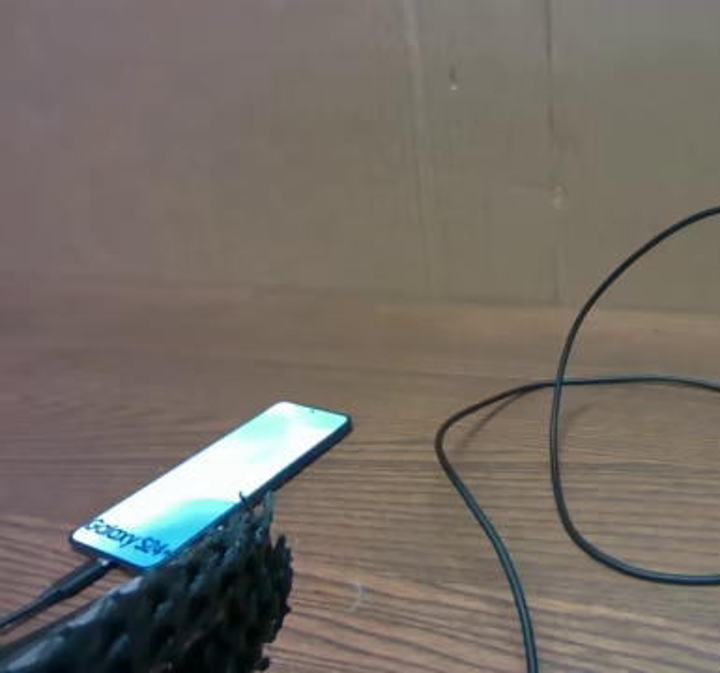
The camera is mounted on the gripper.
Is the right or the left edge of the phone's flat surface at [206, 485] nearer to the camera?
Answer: Right.
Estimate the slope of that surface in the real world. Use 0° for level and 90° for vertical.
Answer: 1 degree.
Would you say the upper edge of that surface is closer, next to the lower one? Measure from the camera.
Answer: No.
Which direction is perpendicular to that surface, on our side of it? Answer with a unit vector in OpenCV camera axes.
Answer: (-0.19, -0.90, -0.40)
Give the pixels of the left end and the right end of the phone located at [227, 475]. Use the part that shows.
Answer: [86, 564] and [340, 404]
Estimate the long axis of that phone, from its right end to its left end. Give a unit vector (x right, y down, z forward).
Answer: (-0.71, 0.40, -0.58)
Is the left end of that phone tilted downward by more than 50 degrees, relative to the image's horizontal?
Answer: No.
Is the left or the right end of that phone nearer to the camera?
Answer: Left.
